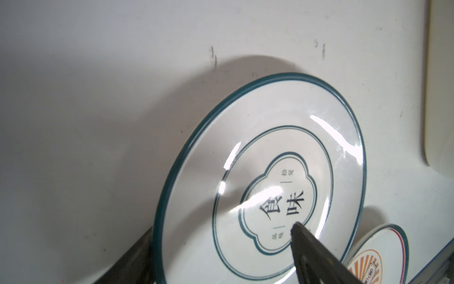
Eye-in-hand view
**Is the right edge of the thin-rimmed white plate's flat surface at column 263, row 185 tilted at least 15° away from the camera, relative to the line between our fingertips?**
yep

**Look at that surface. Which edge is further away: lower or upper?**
lower

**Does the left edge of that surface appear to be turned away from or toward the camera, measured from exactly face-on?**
toward

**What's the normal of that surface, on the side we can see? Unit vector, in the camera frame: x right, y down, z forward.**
[0.42, 0.18, -0.89]

